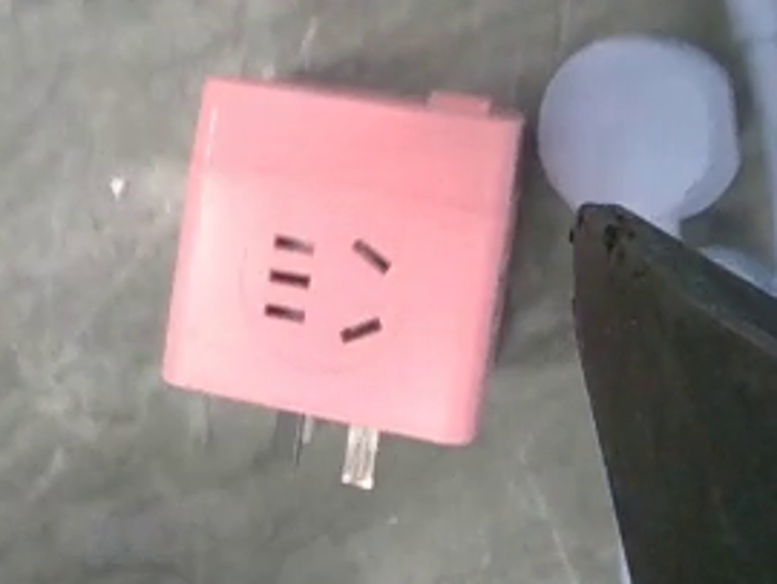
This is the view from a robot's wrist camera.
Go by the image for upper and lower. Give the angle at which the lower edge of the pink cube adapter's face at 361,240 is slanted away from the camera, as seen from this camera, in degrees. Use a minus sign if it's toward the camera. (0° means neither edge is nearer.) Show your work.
Normal (right, down, forward): [-0.15, 0.15, -0.98]
Result: 6
